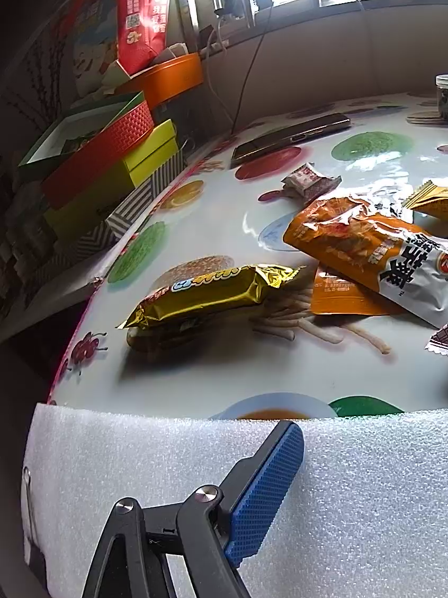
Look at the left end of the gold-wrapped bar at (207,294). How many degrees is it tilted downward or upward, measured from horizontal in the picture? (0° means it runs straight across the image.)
Down by 15°
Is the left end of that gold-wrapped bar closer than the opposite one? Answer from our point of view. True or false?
False
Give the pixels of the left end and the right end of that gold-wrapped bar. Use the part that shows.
(117,321) and (301,272)
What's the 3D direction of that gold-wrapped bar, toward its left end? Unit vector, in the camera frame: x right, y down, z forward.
(-0.84, 0.18, 0.52)
